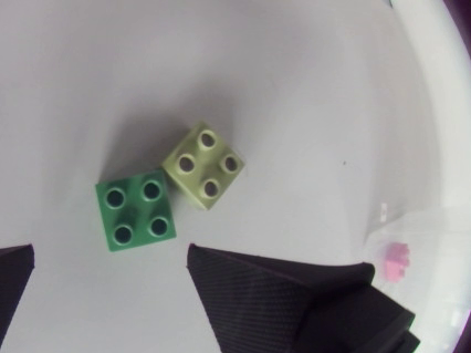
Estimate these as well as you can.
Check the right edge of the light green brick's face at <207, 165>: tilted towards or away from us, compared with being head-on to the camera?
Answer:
Away.
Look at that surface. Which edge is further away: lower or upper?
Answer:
Upper.
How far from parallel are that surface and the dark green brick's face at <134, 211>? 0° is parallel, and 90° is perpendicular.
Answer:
3°.
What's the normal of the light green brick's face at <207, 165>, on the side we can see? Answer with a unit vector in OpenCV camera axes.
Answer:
(0.43, -0.09, -0.90)
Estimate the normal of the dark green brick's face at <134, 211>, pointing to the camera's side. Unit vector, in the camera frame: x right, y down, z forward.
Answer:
(0.47, -0.07, -0.88)
